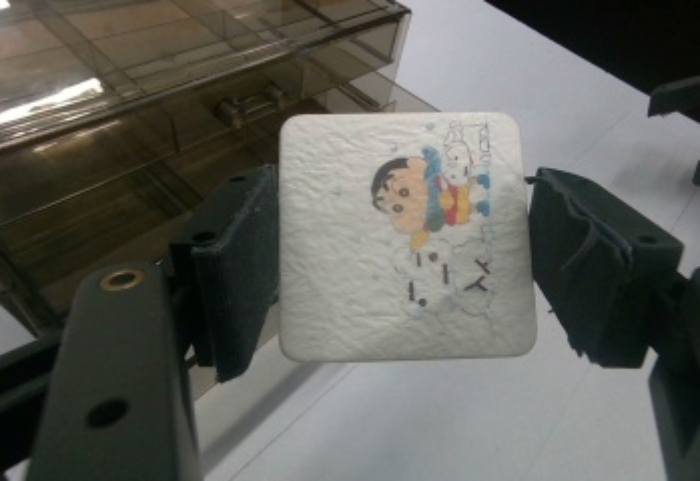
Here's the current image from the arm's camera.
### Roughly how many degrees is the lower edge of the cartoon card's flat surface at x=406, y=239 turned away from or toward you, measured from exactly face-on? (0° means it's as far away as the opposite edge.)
Toward by 11°.

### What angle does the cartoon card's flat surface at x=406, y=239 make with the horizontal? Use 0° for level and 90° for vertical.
29°.

